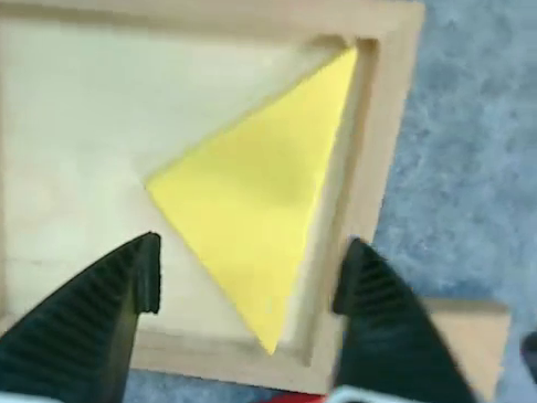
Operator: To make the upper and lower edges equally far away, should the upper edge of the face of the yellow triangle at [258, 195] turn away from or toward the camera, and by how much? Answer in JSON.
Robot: {"turn": "away", "degrees": 24}
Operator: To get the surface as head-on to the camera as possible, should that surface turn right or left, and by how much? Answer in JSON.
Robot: {"turn": "left", "degrees": 2}
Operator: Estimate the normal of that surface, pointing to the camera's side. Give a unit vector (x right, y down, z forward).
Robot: [0.06, 0.41, -0.91]
